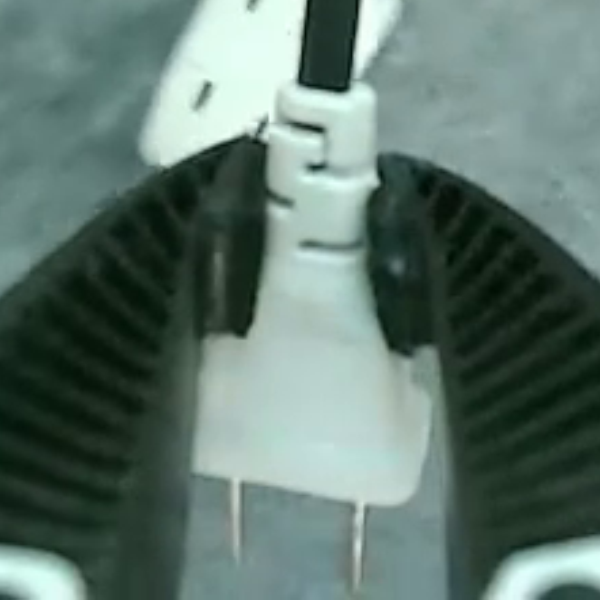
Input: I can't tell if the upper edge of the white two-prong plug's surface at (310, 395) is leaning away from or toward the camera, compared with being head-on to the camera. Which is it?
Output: toward
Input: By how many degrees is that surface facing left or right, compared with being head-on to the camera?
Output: left by 5°
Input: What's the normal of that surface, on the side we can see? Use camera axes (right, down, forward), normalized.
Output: (-0.08, 0.49, -0.87)
